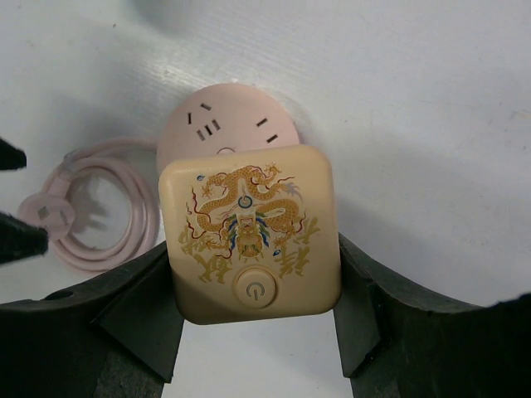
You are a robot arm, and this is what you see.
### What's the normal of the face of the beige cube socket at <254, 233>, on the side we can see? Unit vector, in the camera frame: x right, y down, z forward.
(-0.03, 0.09, -1.00)

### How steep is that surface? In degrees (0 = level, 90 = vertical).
8 degrees

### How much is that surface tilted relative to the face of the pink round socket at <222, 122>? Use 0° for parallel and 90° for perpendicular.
8 degrees

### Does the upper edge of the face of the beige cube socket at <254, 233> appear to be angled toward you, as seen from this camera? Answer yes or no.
yes

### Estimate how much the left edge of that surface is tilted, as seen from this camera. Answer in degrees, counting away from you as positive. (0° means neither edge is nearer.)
4

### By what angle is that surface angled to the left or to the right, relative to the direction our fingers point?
0 degrees

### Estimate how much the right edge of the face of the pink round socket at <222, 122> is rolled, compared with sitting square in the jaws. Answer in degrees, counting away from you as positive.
-8

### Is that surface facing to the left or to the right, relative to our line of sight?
to the left

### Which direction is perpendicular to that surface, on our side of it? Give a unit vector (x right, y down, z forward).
(-0.17, 0.04, -0.98)

